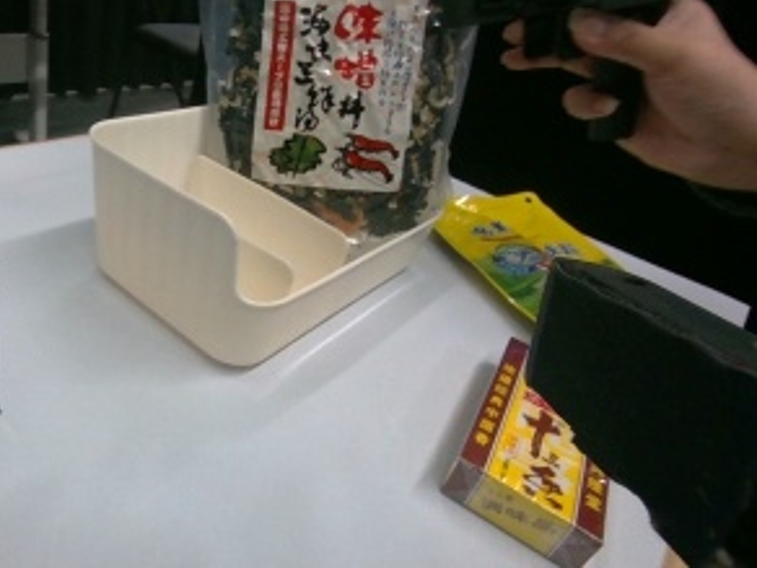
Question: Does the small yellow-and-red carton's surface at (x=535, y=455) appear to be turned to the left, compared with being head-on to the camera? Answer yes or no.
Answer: No.

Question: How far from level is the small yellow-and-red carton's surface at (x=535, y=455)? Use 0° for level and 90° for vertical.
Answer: 0 deg.

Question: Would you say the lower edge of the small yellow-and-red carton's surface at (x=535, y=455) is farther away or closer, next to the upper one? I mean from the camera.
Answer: Closer.

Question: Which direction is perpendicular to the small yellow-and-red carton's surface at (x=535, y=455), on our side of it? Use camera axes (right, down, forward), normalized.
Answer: (0.32, -0.81, -0.50)

